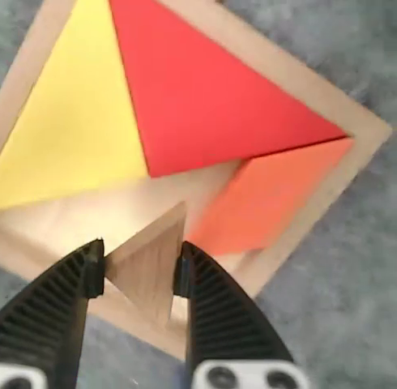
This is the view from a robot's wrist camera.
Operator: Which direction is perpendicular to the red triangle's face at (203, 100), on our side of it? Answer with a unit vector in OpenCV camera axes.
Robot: (0.11, 0.32, -0.94)
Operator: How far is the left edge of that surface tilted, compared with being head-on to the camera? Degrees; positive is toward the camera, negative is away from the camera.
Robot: 7
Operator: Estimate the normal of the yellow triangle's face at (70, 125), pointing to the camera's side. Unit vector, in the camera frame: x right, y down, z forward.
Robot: (0.12, 0.31, -0.94)
